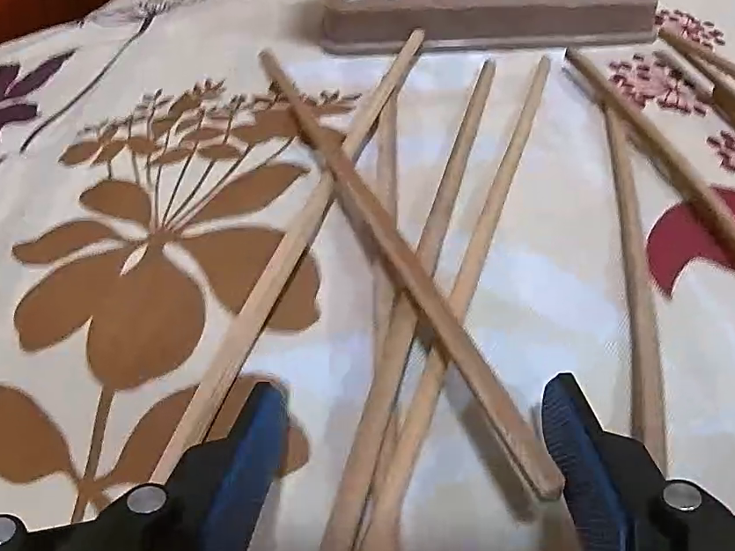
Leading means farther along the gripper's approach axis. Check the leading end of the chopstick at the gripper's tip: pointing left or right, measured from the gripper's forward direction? Left
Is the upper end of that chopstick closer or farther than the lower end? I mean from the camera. Farther
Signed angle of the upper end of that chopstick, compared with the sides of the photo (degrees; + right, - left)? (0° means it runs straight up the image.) -34
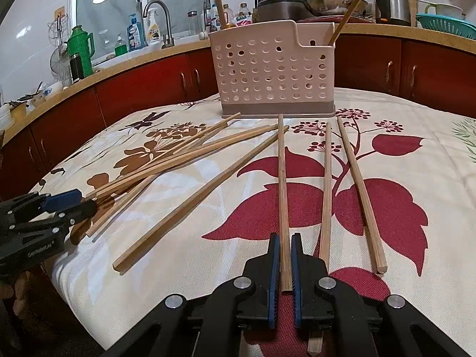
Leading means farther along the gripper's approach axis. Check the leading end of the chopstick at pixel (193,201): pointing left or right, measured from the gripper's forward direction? Right
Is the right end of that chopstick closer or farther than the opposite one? Farther
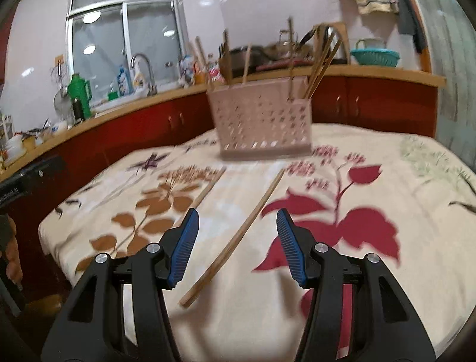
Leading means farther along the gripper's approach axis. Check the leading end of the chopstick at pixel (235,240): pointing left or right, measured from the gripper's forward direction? Right
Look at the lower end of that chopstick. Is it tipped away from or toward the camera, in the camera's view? Toward
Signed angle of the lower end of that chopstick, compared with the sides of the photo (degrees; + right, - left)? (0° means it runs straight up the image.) -37
